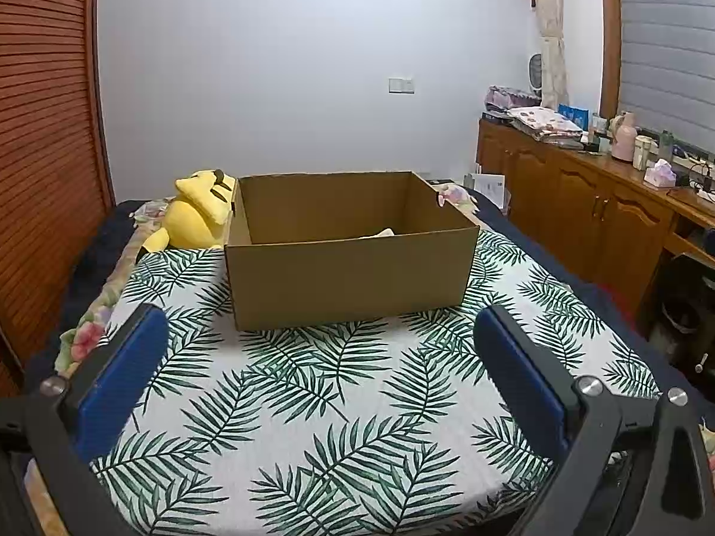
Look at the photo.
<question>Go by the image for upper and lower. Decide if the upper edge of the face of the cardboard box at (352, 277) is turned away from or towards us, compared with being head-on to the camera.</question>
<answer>Towards</answer>
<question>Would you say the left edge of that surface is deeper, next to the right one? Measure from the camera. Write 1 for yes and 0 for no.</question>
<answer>0</answer>
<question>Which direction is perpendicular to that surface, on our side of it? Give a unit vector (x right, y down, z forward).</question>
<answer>[0.25, 0.56, -0.79]</answer>
